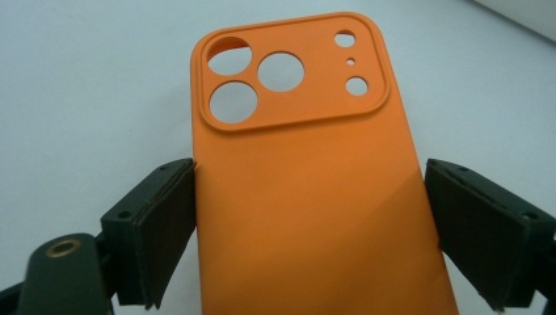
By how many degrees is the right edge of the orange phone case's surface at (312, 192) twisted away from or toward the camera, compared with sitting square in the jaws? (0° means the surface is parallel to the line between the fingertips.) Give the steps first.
Normal (right, down, forward): [-0.04, -0.22, -0.97]
Line between the fingertips: [1.00, 0.00, 0.00]
Result: toward by 2°
